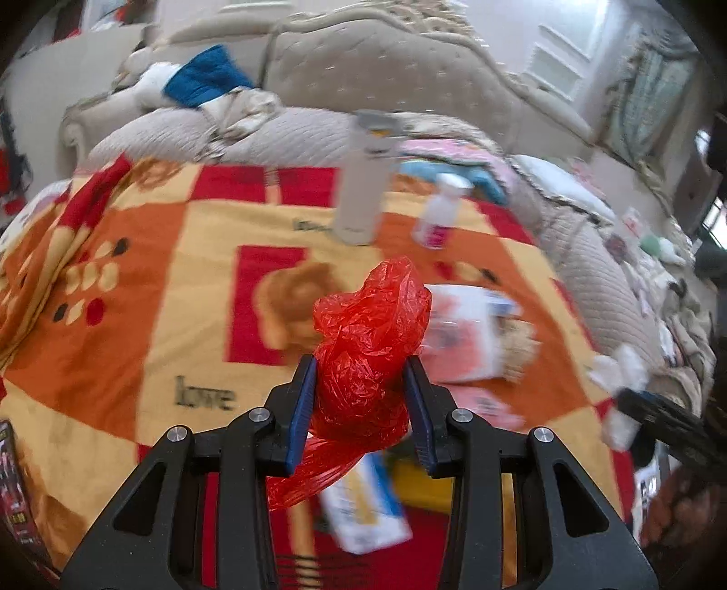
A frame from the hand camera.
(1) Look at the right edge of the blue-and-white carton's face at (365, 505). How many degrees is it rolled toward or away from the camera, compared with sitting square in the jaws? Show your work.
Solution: Normal (right, down, forward): x=0.06, y=-0.67, z=-0.74
Line between the fingertips: x=1.00, y=0.01, z=0.03
Result: 2° away
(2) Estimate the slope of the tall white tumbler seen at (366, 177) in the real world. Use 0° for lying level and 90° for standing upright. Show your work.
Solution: Ends: lower (349, 244); upper (383, 111)
Axis, upper to lower (right, down, forward): x=-0.22, y=0.63, z=0.75
Up: x=0.22, y=-0.63, z=-0.75
Result: 90°
